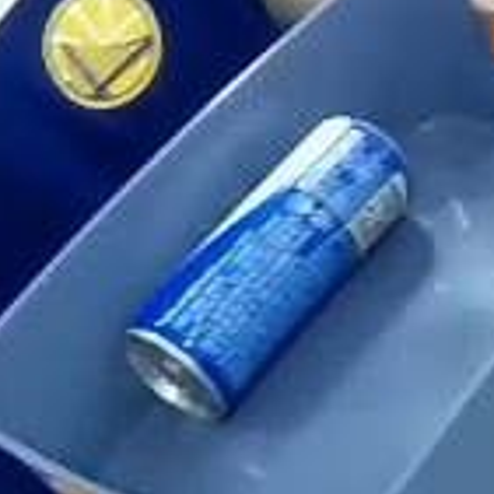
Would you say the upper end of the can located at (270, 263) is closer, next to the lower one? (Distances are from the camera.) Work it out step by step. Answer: Ends: upper (389, 137); lower (156, 394)
Axis, lower to upper (right, down, forward): x=0.61, y=-0.67, z=0.42
Result: no
